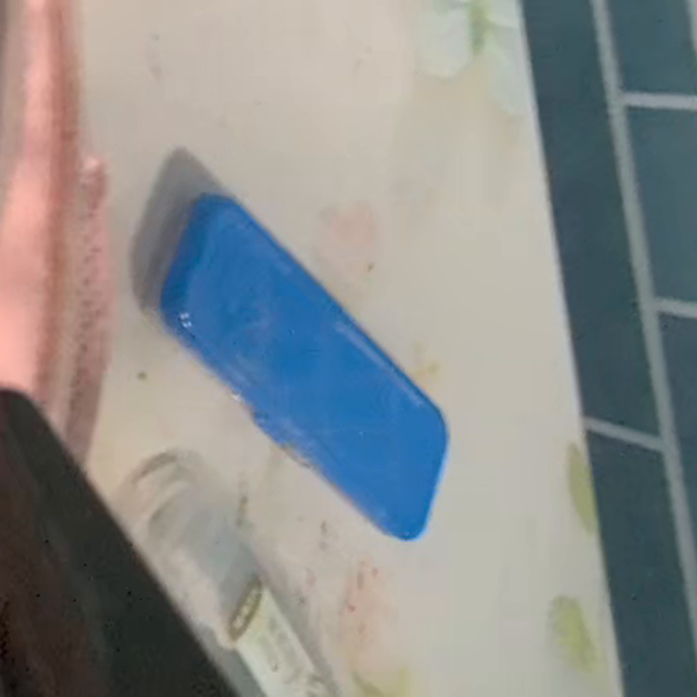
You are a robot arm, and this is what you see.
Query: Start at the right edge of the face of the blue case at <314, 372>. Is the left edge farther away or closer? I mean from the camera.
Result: Closer
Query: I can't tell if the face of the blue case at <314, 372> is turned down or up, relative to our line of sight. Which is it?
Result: Down
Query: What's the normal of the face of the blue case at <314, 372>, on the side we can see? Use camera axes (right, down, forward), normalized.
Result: [0.81, 0.17, -0.56]
